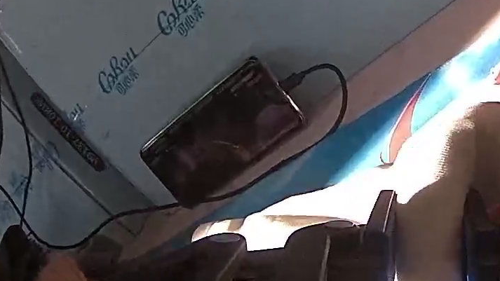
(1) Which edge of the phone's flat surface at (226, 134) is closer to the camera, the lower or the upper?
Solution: The upper edge
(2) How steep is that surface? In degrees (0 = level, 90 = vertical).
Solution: 81 degrees
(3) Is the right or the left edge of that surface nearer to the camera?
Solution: The right edge
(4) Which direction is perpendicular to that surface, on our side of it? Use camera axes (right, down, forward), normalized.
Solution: (-0.32, 0.41, -0.85)
